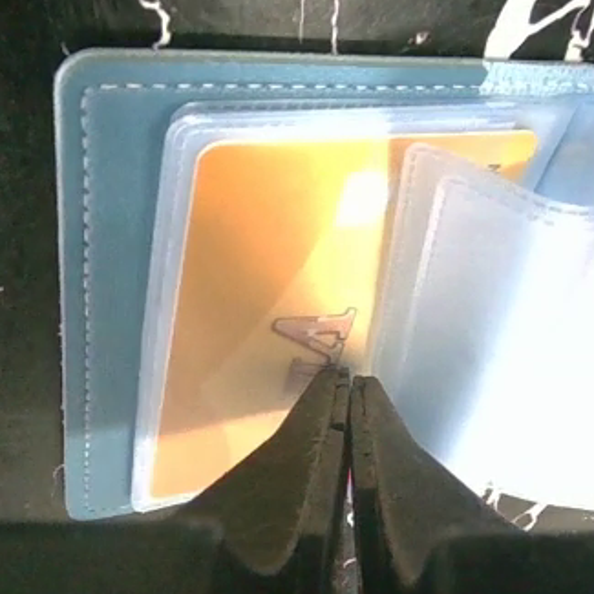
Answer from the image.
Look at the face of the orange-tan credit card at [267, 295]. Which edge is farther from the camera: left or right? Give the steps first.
Normal (right, down, forward): (0.24, 0.67, -0.71)
Result: Right.

